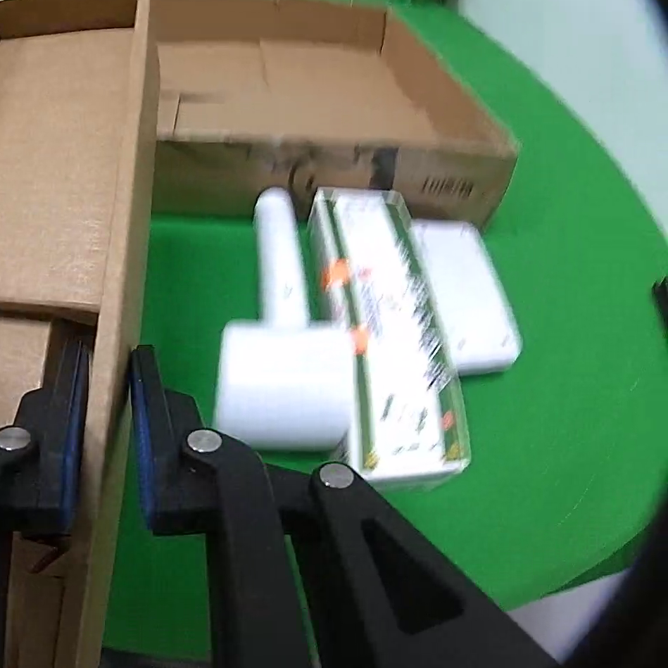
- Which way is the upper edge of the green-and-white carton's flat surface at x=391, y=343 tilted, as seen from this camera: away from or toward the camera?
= away from the camera
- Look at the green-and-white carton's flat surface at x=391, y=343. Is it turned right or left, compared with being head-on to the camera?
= right
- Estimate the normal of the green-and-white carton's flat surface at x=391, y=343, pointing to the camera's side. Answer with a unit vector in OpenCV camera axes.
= (0.23, -0.55, -0.80)
